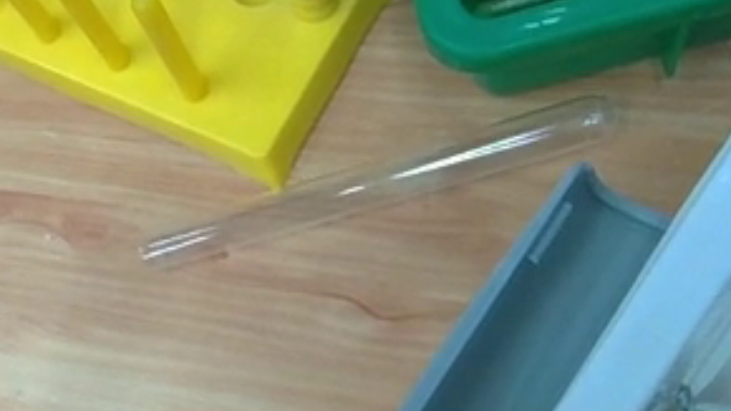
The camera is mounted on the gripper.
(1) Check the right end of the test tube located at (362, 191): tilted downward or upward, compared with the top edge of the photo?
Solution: Up.
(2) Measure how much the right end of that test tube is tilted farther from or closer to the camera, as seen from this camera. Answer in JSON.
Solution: {"direction": "none", "degrees": 0}
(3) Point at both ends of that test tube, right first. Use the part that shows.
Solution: (618, 112) and (143, 259)
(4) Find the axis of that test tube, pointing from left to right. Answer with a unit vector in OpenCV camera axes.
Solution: x=0.96, y=-0.28, z=0.00
